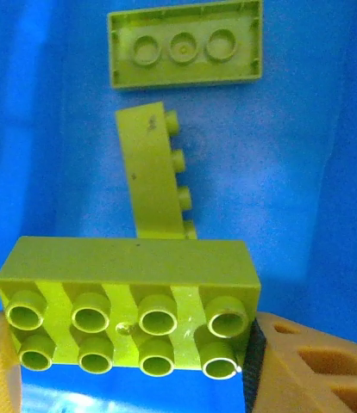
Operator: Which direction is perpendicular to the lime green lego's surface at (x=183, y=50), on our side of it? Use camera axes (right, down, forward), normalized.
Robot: [0.01, 0.17, -0.98]
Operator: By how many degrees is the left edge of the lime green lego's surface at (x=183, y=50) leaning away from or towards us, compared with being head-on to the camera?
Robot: 1 deg towards
